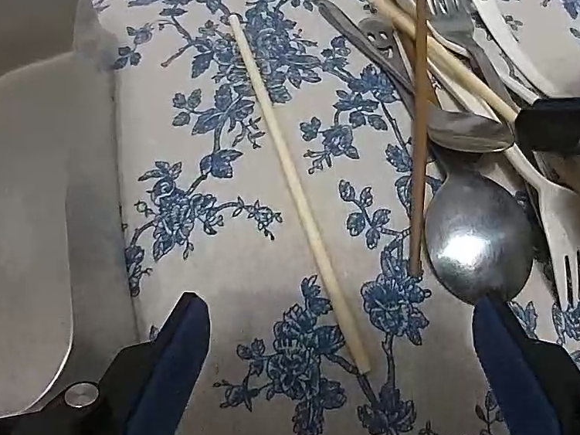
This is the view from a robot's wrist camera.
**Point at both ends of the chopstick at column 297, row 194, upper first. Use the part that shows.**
column 233, row 13 and column 367, row 373

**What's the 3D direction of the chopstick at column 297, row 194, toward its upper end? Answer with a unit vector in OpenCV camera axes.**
(-0.30, -0.83, 0.47)

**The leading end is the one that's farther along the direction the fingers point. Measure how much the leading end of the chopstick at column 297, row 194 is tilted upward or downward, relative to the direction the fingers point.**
42° upward

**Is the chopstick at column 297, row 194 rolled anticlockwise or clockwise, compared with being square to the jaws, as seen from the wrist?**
Anticlockwise

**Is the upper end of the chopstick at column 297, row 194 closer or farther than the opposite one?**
Farther

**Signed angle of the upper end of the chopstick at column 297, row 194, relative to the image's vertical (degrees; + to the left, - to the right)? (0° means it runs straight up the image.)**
21

